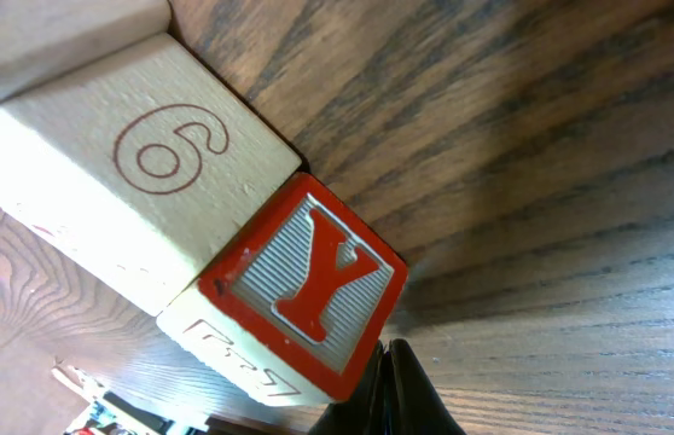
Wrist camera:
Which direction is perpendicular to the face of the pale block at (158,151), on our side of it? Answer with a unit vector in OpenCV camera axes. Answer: x=0.46, y=-0.27, z=-0.85
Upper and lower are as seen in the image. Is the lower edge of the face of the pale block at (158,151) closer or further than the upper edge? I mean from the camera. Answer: closer
